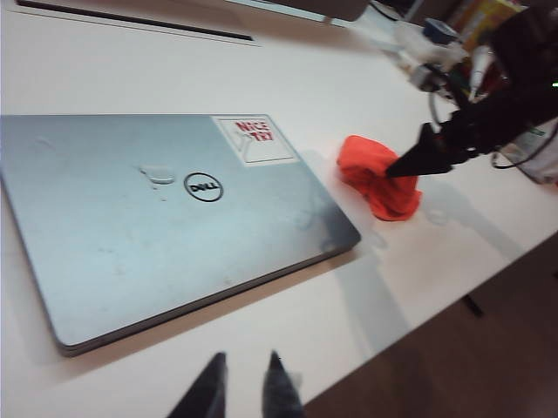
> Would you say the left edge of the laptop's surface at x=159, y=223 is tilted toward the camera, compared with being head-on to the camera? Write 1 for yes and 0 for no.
1
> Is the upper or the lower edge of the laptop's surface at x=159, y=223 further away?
Upper.
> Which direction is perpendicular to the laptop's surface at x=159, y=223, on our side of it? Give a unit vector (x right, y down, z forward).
(0.43, -0.64, -0.64)
